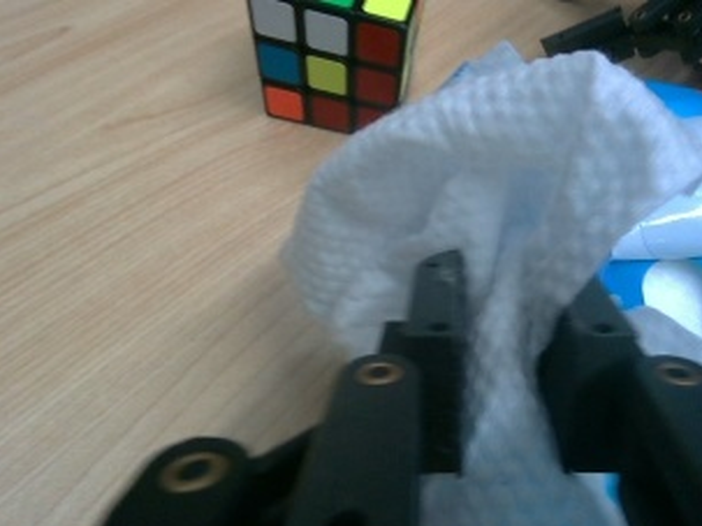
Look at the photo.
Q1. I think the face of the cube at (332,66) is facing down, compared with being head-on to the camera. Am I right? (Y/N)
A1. Y

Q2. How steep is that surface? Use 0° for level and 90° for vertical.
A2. 89 degrees

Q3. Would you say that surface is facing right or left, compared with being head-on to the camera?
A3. Left

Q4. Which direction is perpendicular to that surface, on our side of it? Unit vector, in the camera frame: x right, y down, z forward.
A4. x=-0.23, y=0.83, z=-0.51

